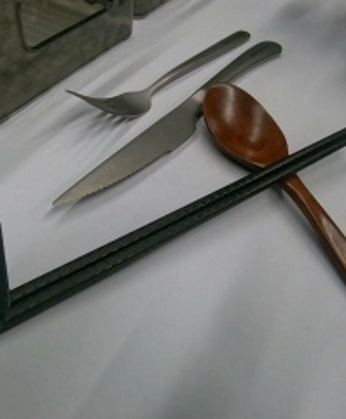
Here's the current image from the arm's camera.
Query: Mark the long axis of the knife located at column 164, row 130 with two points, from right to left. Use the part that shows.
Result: column 274, row 37 and column 64, row 216
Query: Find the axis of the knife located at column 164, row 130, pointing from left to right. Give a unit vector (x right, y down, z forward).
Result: (0.55, -0.60, 0.59)
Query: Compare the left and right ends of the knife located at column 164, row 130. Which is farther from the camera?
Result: right
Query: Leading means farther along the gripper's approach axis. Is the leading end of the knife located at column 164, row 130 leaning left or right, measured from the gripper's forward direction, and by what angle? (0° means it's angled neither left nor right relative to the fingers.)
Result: right by 38°
